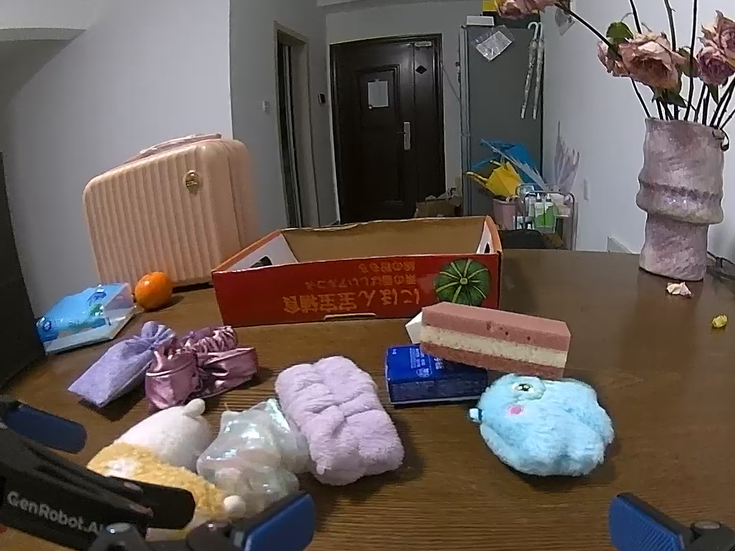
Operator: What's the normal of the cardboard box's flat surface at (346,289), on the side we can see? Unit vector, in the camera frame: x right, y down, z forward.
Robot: [-0.18, 0.34, -0.92]
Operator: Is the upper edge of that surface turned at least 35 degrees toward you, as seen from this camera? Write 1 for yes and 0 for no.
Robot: 0
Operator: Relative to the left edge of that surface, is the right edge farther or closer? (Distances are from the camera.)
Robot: closer
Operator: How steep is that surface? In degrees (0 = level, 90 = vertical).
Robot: 88 degrees
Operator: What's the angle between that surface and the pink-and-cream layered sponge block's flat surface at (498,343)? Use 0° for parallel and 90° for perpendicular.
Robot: 23 degrees
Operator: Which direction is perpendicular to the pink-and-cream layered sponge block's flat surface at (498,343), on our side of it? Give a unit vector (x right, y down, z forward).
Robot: [-0.36, -0.01, -0.93]
